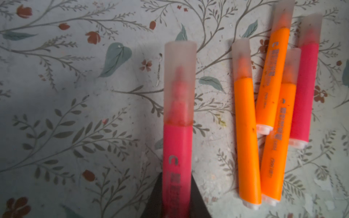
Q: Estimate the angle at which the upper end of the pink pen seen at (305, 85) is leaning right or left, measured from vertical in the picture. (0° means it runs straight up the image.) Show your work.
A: Ends: upper (314, 13); lower (298, 148)
Result: Right by 7 degrees
